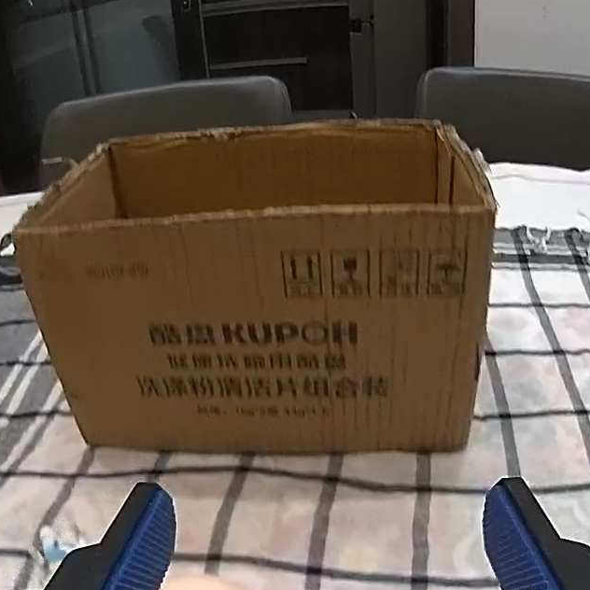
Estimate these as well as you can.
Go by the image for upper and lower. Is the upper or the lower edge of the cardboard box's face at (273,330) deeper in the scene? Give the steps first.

Normal (right, down, forward): x=-0.09, y=0.54, z=-0.84
Result: lower

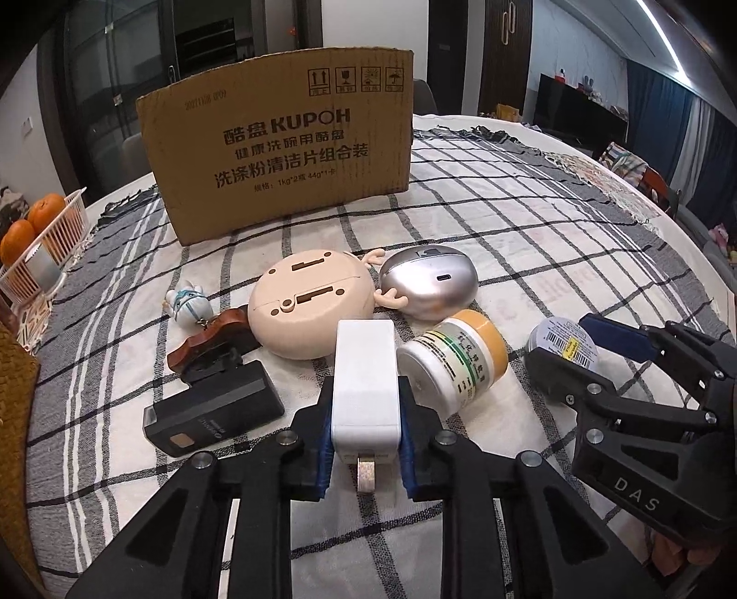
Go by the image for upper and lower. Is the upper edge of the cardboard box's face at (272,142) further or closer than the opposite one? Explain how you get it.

Normal (right, down, forward): x=0.37, y=0.68, z=-0.63
Result: closer

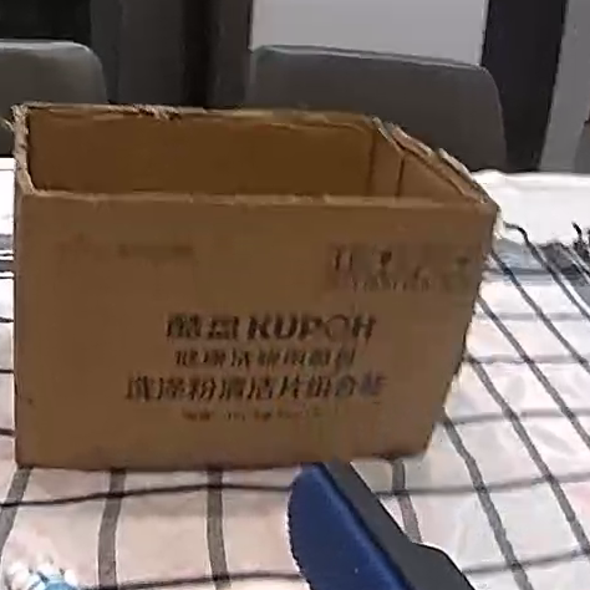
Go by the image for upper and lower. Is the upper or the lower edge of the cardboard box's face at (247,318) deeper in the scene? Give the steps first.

Normal (right, down, forward): x=0.29, y=0.50, z=-0.82
Result: lower

